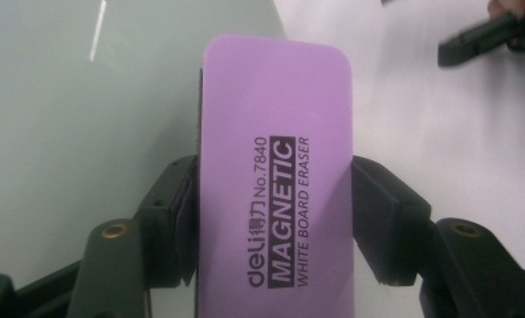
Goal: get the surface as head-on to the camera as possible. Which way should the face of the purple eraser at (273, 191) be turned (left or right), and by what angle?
Turn it 18° left.
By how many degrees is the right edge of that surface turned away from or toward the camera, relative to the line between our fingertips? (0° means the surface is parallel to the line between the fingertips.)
12° away.
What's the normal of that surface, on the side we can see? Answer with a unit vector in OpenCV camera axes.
x=0.27, y=-0.10, z=-0.96
